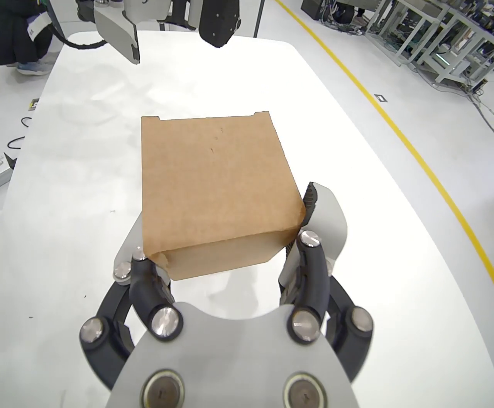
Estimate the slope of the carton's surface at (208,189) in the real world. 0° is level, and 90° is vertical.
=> 4 degrees
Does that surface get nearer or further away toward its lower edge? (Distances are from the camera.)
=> Nearer
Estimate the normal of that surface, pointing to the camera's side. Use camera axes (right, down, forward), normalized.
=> [0.17, -0.38, -0.91]
